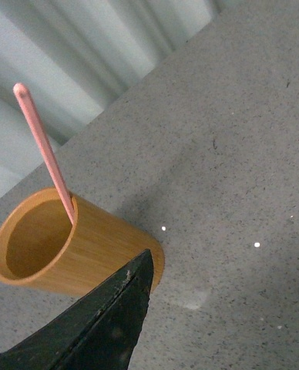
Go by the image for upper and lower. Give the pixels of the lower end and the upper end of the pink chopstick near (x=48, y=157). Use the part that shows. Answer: (x=75, y=222) and (x=18, y=83)
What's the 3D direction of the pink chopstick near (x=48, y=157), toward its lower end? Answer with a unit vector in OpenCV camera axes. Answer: [0.13, 0.78, 0.62]
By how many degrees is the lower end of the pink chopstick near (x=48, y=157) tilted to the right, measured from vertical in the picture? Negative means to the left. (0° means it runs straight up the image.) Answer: 22
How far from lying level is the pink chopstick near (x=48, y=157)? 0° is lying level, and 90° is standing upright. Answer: 60°
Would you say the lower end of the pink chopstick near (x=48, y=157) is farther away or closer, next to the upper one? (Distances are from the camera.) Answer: farther away
